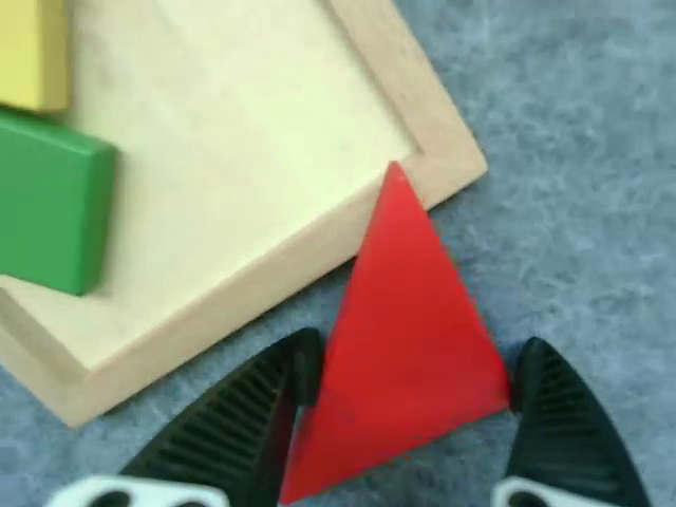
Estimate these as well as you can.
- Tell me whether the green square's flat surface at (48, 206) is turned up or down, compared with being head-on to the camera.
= Down.
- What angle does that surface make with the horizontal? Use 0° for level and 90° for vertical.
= 1°.
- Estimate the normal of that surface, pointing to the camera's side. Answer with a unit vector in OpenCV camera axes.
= (-0.05, 0.36, -0.93)
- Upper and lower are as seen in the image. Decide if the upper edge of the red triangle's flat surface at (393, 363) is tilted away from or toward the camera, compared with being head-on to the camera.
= Toward.
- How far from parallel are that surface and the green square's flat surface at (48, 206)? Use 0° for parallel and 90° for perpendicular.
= 6°.
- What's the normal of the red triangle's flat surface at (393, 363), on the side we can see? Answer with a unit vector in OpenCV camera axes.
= (-0.01, 0.45, -0.89)
